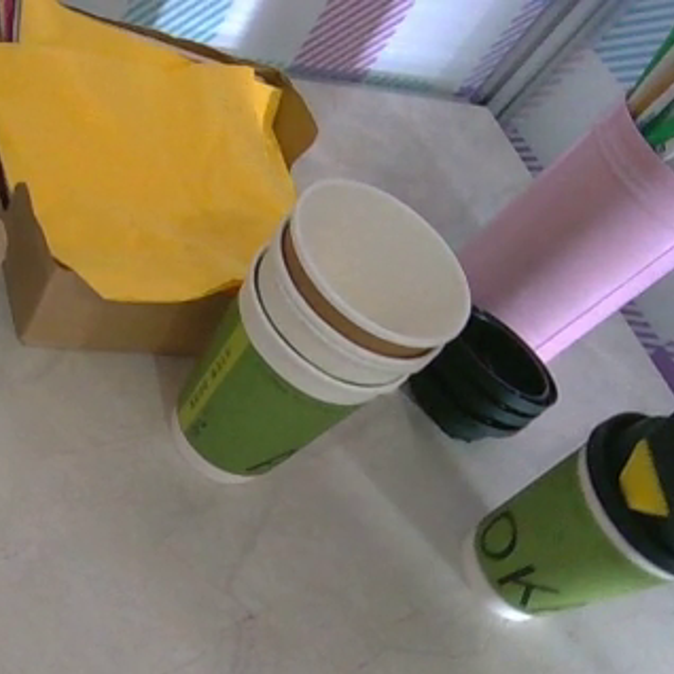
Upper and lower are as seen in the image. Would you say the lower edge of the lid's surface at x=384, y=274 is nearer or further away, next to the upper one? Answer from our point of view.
nearer
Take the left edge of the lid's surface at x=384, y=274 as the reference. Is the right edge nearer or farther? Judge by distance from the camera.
farther
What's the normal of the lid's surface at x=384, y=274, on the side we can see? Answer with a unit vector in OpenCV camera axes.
[0.54, -0.59, -0.60]
